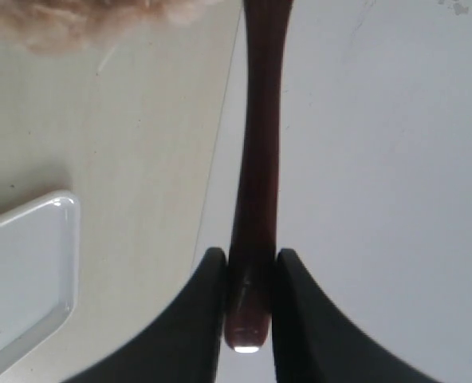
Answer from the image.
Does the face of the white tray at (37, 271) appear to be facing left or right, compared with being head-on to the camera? right
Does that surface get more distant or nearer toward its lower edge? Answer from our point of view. more distant
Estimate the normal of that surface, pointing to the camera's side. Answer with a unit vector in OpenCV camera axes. [0.82, 0.46, -0.34]
